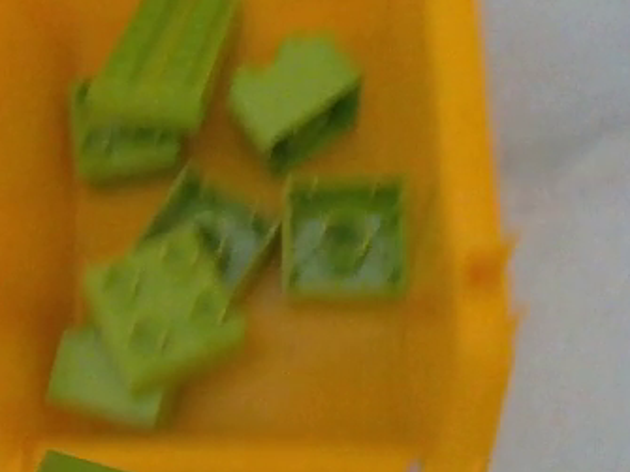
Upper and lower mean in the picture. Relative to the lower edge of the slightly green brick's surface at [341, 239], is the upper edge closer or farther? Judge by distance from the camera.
farther

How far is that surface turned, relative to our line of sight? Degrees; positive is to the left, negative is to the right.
-2

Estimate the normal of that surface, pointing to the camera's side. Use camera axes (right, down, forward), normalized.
(0.00, -0.18, -0.98)

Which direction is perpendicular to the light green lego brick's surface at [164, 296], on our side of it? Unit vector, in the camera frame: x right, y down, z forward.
(0.21, -0.30, -0.93)

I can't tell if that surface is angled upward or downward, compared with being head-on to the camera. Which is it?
up

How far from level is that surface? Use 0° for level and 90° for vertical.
13 deg

